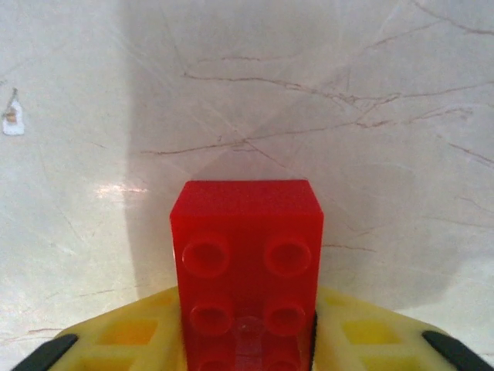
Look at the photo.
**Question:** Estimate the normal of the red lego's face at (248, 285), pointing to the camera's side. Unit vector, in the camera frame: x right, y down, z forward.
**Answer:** x=0.00, y=0.34, z=-0.94

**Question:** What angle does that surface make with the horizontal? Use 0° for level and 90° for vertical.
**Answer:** 2°

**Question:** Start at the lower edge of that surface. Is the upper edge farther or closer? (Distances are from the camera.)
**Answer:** closer

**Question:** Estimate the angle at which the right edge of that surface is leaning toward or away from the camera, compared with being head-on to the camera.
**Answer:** 0°

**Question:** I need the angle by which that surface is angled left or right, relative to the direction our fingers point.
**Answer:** 0°

